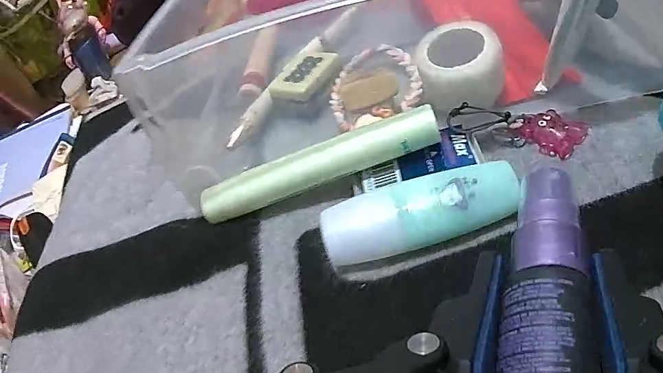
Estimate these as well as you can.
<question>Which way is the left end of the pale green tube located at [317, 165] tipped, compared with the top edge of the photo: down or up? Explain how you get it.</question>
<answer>Ends: left [202, 212]; right [437, 122]
Result: down</answer>
